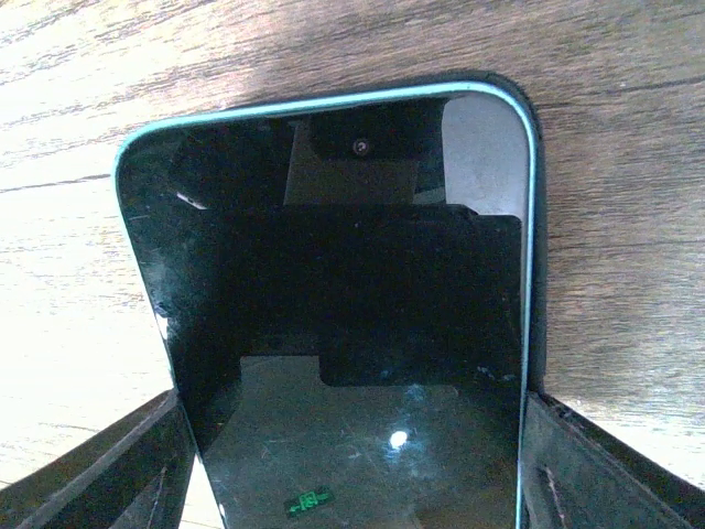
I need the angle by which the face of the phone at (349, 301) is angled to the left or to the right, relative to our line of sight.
10 degrees left
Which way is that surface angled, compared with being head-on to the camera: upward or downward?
down
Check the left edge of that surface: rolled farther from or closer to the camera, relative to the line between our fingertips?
farther
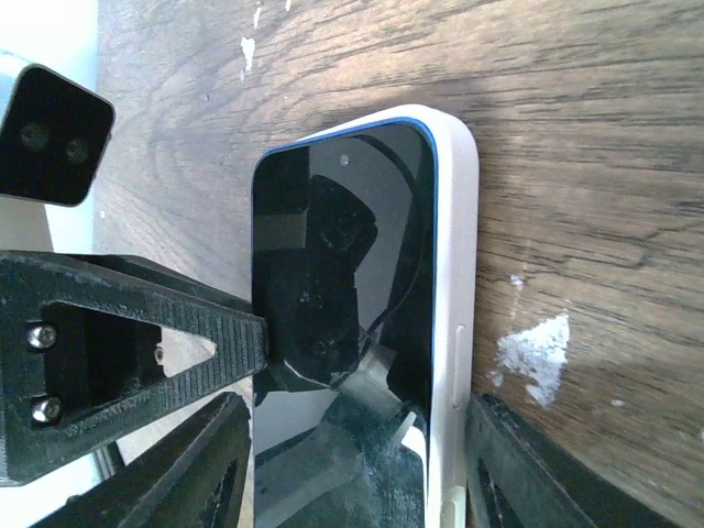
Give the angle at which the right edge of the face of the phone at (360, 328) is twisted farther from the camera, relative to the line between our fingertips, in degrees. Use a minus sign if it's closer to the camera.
-46
